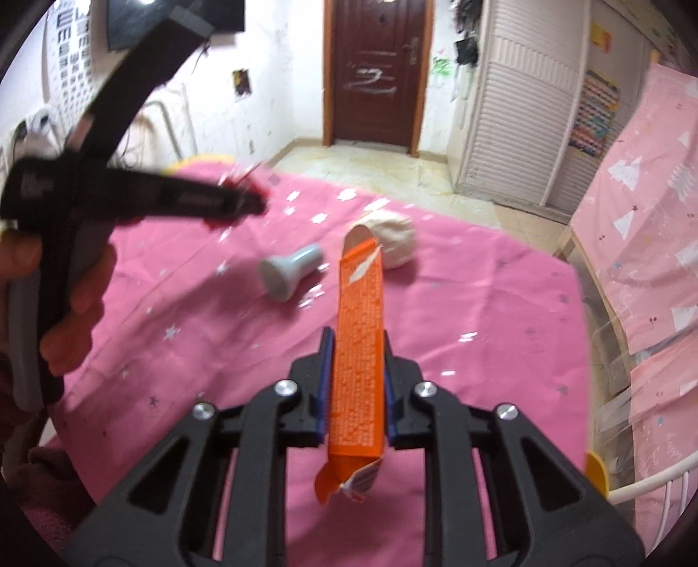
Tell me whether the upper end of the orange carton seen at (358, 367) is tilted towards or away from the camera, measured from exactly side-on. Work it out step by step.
Ends: upper (362, 225); lower (352, 506)
Axis, lower to upper (right, down, forward): [0.05, -0.81, 0.58]
Result: Away from the camera
